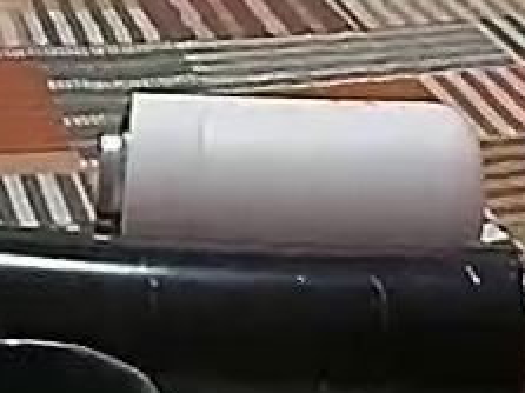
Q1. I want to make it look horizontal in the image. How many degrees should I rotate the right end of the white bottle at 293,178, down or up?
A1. turn it down by 1°

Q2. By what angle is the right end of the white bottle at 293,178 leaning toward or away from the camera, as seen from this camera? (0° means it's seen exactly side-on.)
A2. away by 8°

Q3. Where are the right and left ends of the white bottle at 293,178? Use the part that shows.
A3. 488,170 and 97,180

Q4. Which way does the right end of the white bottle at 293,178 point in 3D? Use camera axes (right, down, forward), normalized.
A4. (0.99, 0.00, 0.12)

